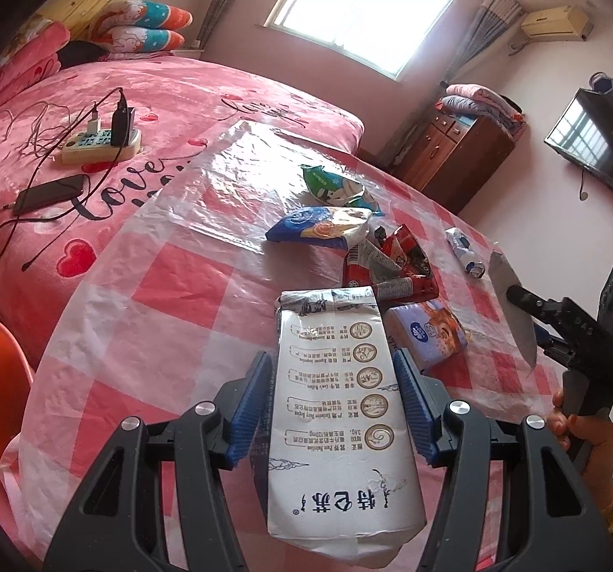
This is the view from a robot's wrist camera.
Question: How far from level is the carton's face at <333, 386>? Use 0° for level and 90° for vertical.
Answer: 25°

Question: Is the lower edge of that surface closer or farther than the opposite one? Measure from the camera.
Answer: Closer

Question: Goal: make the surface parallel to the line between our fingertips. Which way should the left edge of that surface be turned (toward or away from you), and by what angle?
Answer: 0°

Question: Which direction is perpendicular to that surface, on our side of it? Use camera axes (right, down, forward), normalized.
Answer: x=-0.05, y=-0.65, z=-0.75

